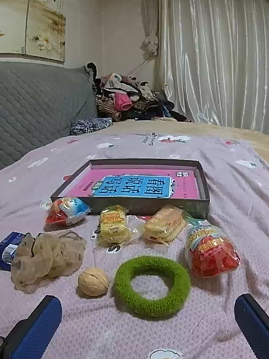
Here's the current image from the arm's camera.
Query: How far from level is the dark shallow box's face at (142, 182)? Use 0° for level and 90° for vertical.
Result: 2 degrees
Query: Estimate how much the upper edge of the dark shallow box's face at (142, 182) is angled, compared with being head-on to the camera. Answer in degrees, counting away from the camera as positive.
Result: 66
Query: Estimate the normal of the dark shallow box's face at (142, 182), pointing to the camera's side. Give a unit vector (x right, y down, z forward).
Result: (-0.07, -0.92, -0.40)
